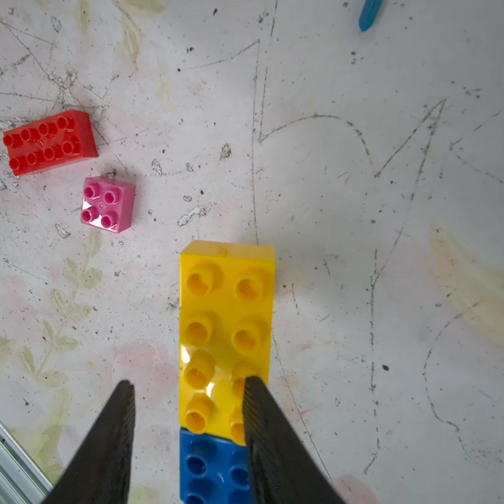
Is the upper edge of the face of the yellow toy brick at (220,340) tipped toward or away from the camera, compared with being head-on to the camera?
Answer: Toward
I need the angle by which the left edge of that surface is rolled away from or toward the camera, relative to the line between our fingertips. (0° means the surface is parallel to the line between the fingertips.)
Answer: 13° away
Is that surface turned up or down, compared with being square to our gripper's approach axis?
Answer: Up
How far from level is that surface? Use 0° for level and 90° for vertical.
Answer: 3°
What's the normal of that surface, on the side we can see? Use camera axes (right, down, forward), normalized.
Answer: (-0.02, 0.26, -0.97)
